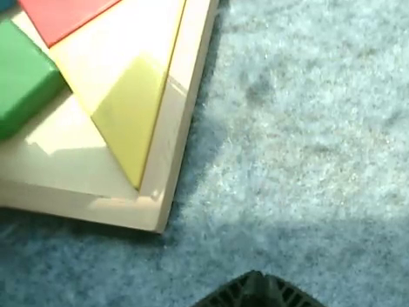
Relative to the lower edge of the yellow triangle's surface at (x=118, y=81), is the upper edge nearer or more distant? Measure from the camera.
more distant

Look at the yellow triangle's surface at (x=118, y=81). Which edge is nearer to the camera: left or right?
the right edge

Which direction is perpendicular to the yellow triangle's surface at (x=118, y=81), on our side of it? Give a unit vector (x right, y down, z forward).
[-0.25, -0.31, -0.92]

